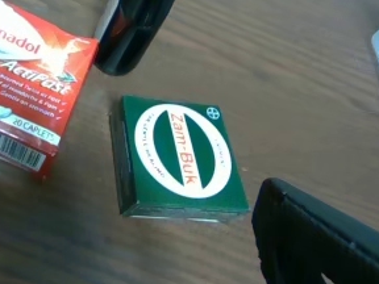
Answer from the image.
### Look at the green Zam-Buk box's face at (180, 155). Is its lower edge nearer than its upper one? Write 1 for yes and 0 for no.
1

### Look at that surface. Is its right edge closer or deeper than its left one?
Deeper

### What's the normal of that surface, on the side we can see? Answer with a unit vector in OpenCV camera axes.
[0.45, -0.46, -0.76]

